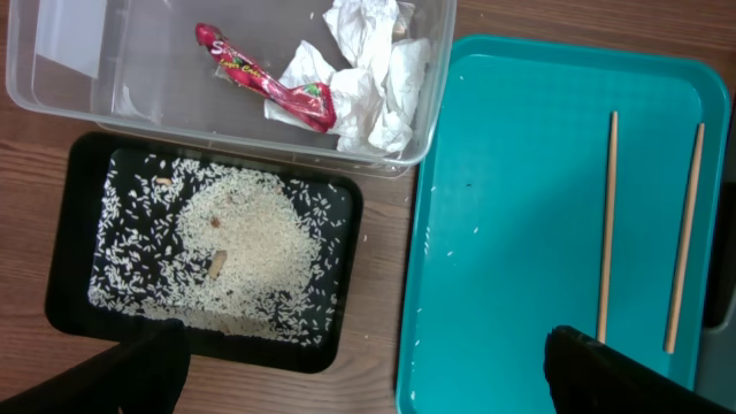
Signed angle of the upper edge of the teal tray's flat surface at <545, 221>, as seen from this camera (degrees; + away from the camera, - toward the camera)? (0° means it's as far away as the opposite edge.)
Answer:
-3
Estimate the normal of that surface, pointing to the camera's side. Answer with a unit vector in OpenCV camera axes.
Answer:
[0.02, 0.01, -1.00]
